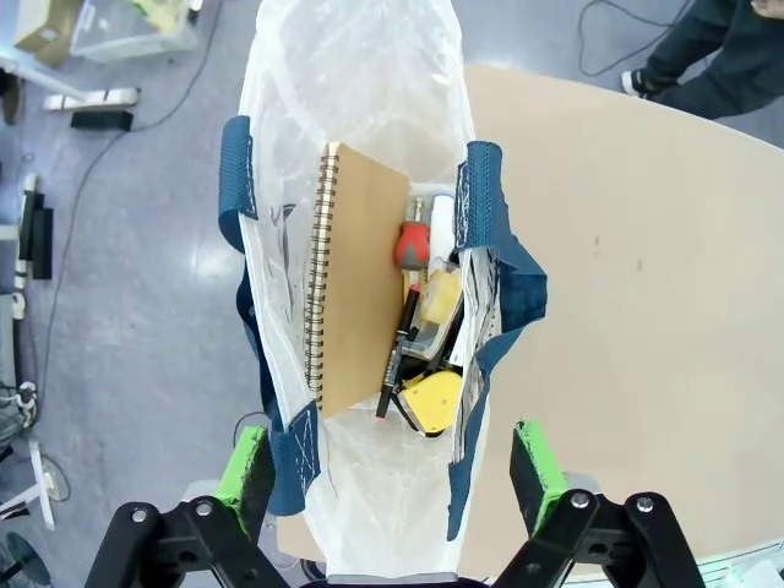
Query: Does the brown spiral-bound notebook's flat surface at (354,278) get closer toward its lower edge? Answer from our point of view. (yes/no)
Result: No.
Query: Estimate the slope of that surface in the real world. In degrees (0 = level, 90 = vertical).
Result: 71°.
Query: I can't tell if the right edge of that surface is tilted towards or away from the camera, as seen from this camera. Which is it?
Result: Away.
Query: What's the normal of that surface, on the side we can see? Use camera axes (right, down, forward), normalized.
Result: [0.91, 0.13, -0.40]
